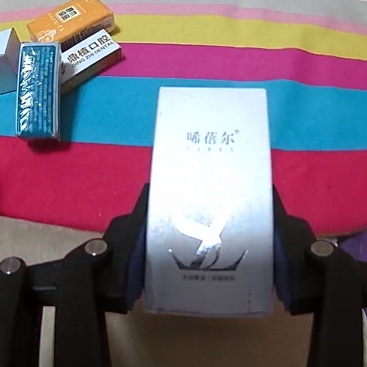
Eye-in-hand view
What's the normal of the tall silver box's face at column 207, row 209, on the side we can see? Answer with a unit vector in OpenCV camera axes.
(-0.10, -0.22, -0.97)
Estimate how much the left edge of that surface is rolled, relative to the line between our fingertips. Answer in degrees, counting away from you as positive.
2
